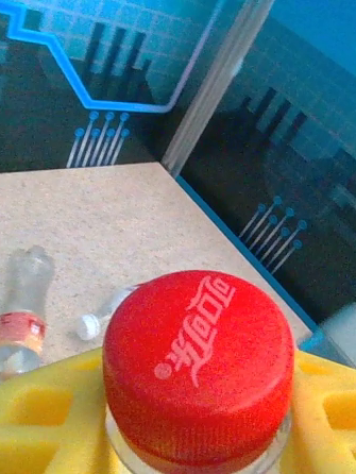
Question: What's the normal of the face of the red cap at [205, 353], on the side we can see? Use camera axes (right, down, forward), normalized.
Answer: [0.03, -0.76, -0.65]

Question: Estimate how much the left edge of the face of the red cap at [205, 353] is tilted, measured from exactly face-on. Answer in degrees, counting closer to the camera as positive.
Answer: 5

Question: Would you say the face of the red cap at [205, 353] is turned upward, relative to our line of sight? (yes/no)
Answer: Yes

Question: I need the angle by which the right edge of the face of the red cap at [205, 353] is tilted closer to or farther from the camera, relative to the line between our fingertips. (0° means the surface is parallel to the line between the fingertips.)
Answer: 4 degrees farther

